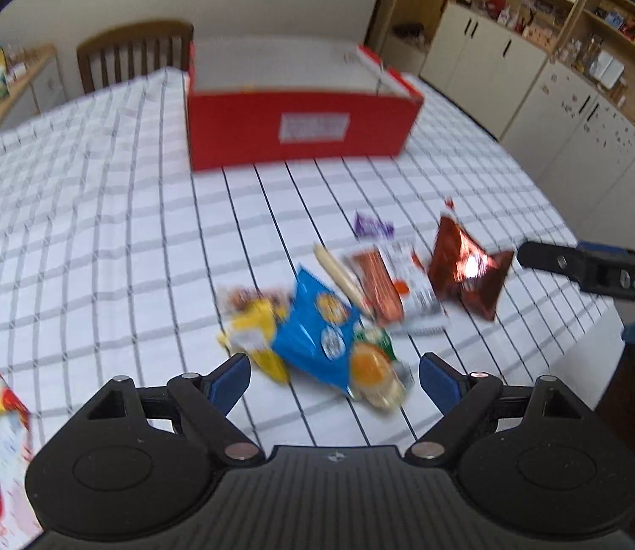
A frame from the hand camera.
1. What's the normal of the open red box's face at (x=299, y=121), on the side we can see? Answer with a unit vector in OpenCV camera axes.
(0.30, 0.86, -0.42)
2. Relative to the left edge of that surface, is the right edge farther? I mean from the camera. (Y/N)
Y
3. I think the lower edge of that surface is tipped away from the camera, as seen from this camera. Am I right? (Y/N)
Y
